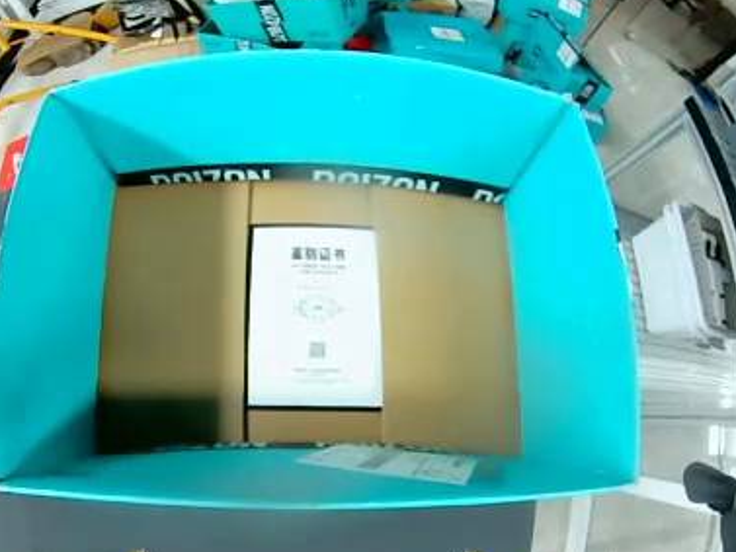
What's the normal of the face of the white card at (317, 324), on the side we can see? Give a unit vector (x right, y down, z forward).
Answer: x=0.15, y=-0.31, z=-0.94
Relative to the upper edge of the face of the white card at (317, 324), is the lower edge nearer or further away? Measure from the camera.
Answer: Nearer.
